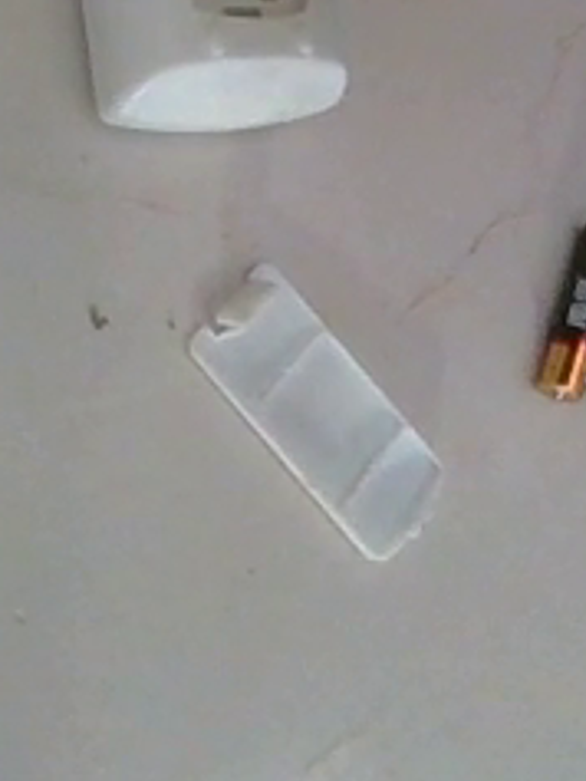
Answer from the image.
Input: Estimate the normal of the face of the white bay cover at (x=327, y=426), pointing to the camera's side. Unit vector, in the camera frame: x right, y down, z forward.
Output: x=0.51, y=-0.02, z=-0.86
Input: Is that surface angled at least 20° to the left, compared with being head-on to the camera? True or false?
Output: False
